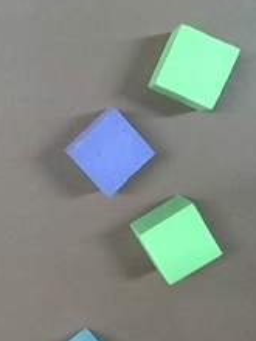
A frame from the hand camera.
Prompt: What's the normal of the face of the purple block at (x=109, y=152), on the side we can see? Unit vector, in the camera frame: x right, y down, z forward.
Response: [0.15, 0.08, -0.98]

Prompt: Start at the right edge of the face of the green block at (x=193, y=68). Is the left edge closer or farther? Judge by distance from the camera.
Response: Closer

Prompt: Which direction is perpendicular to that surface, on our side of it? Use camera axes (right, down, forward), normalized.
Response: [0.13, 0.09, -0.99]

